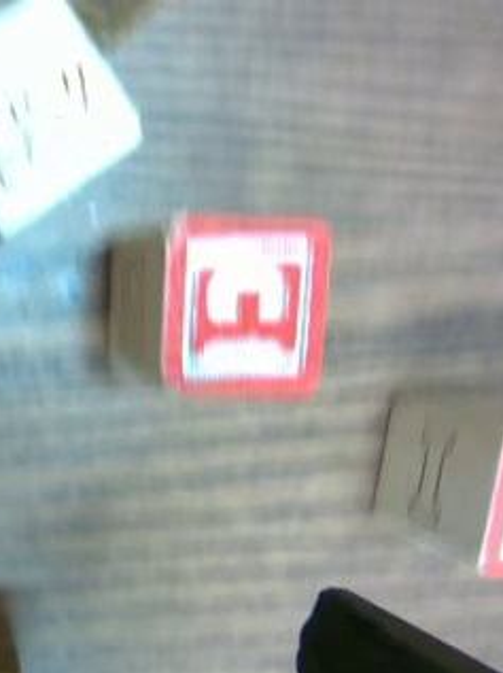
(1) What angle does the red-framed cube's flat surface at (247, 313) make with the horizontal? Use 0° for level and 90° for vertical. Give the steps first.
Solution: Normal (right, down, forward): (0.47, 0.07, -0.88)
Up: (0.47, 0.07, -0.88)
Result: 1 deg
